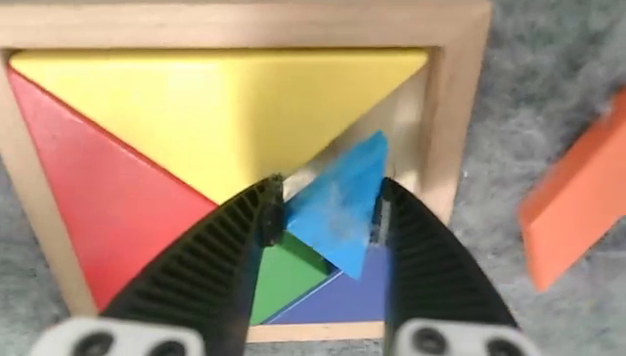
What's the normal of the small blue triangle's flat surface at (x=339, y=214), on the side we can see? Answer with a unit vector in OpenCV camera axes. [-0.06, 0.32, -0.94]
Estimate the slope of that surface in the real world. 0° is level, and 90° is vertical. 19 degrees
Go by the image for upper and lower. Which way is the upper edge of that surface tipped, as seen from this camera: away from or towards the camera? towards
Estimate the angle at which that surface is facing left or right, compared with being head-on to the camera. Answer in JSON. {"direction": "none", "degrees": 0}
